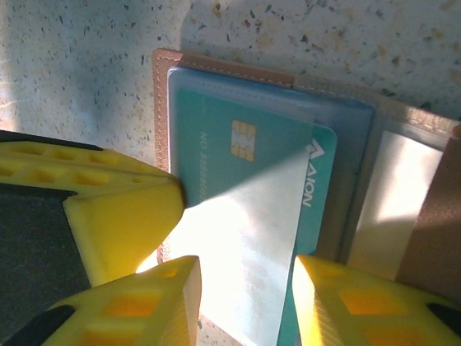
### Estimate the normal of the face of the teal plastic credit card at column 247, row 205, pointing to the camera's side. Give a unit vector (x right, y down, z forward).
(-0.64, 0.33, -0.70)

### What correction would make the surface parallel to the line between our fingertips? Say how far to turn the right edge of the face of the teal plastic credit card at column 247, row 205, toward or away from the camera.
Turn it away from the camera by 37 deg.

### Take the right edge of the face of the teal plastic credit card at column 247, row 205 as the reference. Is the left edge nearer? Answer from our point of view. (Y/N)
N

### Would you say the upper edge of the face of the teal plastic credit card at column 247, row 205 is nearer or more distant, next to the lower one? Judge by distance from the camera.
Nearer.

